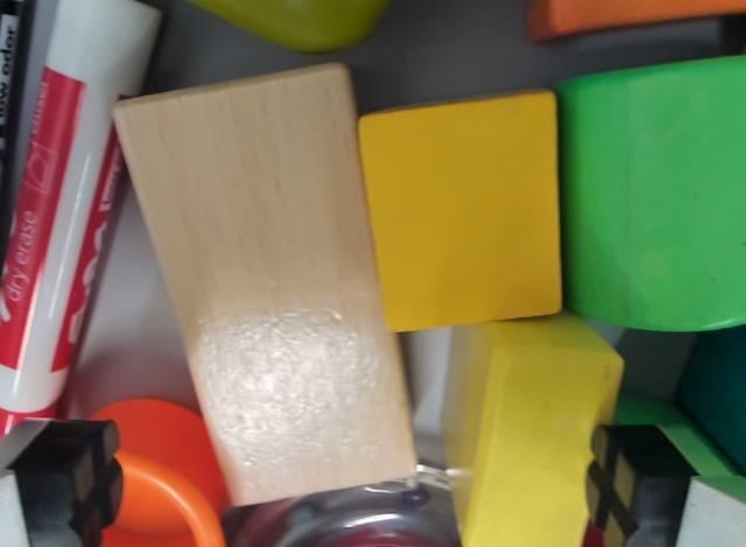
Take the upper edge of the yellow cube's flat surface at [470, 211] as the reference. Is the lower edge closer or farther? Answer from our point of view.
farther
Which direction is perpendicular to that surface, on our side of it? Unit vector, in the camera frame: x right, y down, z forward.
x=0.00, y=0.31, z=-0.95
